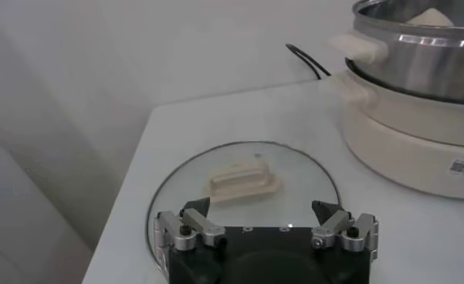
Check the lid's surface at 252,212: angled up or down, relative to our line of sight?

up

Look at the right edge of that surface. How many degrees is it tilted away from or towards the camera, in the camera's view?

5° towards the camera

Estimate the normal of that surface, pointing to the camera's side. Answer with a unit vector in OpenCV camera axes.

[-0.13, -0.80, -0.58]

